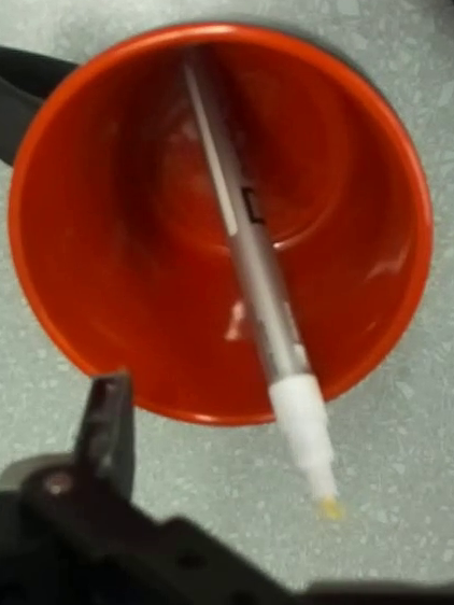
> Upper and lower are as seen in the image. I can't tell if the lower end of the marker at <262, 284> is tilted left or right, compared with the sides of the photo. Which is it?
right
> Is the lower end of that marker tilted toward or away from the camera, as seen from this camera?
toward
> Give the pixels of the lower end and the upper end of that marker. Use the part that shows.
<332, 519> and <191, 49>
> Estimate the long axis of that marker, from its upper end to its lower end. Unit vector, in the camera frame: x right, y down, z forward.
x=0.23, y=0.85, z=-0.47
